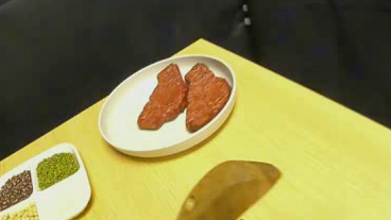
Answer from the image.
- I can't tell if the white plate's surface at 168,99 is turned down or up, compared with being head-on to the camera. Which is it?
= up
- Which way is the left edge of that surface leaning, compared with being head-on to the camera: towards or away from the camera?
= away
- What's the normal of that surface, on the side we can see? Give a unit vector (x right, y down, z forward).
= (-0.41, -0.64, -0.65)
